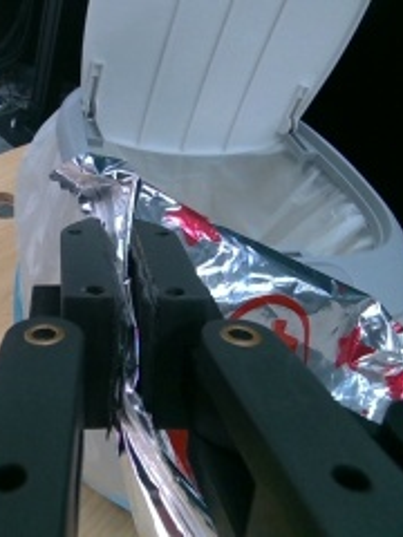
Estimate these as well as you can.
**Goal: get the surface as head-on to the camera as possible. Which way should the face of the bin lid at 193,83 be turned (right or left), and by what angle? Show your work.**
Normal (right, down, forward): [0.41, 0.67, -0.62]
Result: Turn it left by 27 degrees.

